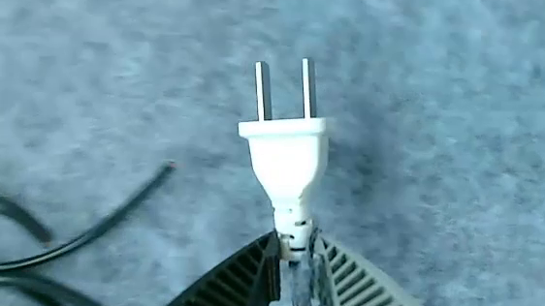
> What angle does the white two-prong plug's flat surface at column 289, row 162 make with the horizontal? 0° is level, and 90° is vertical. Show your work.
Normal (right, down, forward): x=-0.21, y=0.34, z=-0.92
Up: x=-0.21, y=0.23, z=-0.95
Result: 7°
